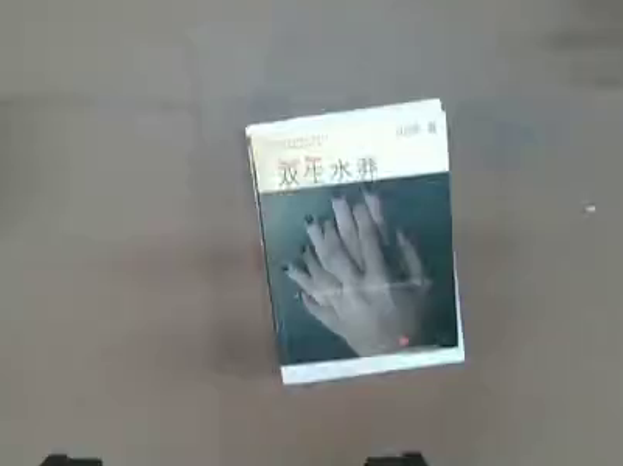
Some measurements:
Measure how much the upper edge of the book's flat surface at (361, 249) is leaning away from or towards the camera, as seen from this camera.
8° towards

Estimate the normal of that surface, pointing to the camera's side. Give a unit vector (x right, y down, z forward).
(0.00, 0.11, -0.99)

